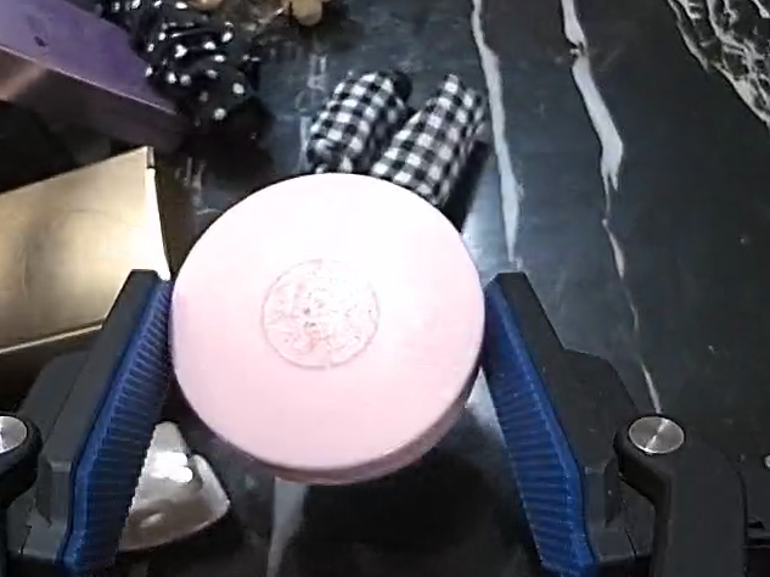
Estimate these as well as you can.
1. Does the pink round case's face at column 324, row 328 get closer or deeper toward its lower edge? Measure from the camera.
closer
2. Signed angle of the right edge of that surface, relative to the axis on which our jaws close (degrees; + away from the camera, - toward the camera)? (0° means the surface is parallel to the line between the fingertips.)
-10
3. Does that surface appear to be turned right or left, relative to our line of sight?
left
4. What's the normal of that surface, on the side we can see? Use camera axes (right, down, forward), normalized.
x=-0.10, y=-0.35, z=-0.93
